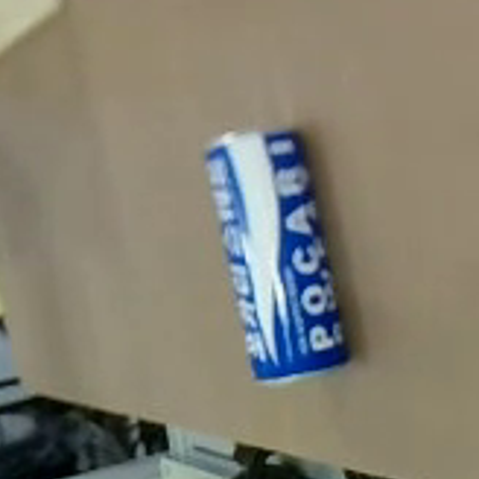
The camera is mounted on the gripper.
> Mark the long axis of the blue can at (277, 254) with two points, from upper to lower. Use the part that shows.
(249, 130) and (304, 378)
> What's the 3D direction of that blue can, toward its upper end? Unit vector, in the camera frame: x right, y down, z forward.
[-0.22, -0.98, 0.03]
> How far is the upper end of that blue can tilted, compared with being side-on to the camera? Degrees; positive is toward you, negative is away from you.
0
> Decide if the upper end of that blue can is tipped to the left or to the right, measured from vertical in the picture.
Left
